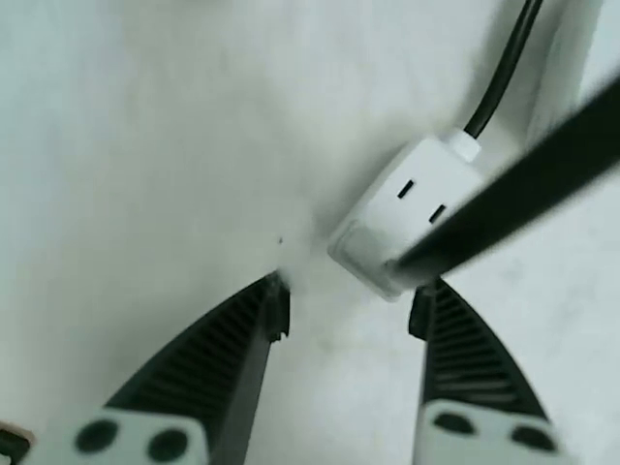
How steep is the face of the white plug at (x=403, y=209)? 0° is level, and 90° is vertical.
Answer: 2°
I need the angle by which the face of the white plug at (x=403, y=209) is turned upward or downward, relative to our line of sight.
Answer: 3° down
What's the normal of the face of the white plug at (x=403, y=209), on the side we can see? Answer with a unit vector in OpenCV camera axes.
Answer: [-0.15, 0.11, -0.98]
